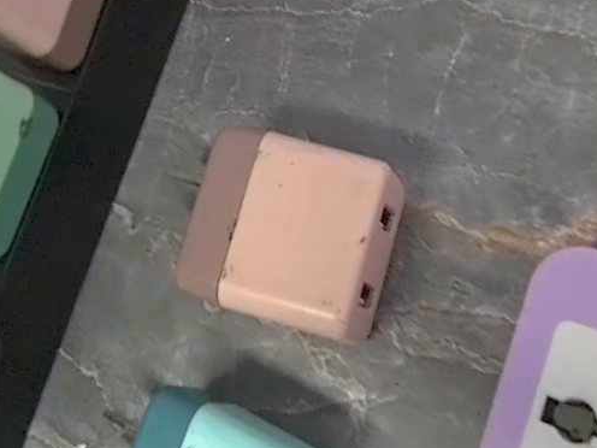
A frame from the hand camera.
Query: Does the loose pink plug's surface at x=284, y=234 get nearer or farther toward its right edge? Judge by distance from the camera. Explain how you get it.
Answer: Normal (right, down, forward): (-0.31, -0.21, -0.93)
Result: Nearer
